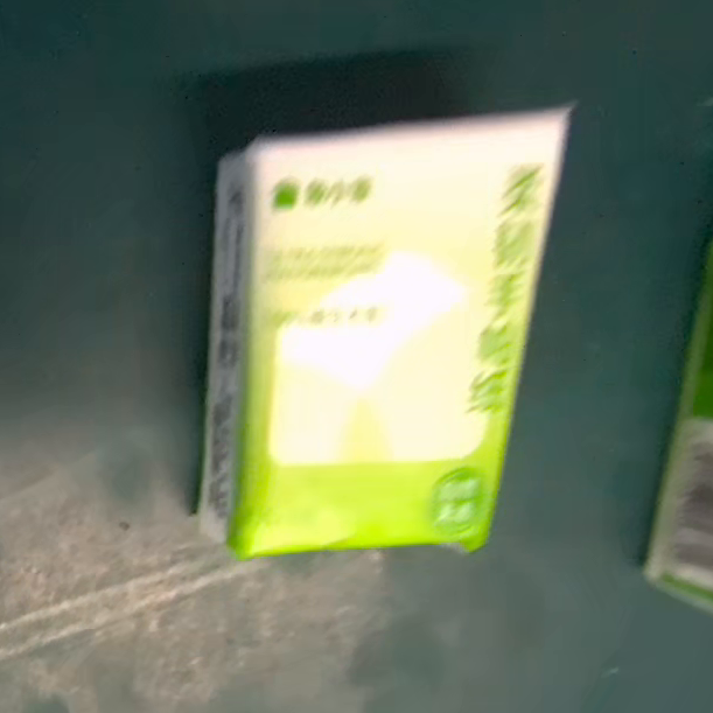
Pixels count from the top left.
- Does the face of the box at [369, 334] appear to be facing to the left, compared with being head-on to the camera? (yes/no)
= No
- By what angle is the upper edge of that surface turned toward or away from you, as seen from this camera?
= 7 deg toward me
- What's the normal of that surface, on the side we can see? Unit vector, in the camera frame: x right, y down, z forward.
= x=0.43, y=0.13, z=-0.89
